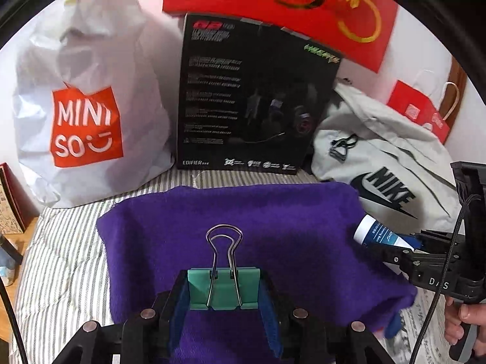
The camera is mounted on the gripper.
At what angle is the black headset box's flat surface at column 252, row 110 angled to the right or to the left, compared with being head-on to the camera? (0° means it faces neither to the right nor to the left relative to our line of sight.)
to the right by 15°
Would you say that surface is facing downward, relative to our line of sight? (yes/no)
yes
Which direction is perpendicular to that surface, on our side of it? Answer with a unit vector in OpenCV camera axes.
(0.20, 0.65, -0.73)
